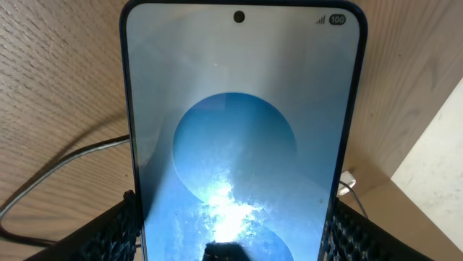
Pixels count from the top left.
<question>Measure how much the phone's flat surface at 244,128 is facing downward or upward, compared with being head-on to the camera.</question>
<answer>19° down.</answer>
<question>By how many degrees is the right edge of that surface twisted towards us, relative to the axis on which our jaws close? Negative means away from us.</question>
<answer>3</answer>
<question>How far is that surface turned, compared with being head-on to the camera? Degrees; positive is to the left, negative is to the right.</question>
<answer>0</answer>
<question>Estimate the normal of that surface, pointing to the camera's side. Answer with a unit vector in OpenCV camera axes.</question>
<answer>(-0.05, 0.34, -0.94)</answer>
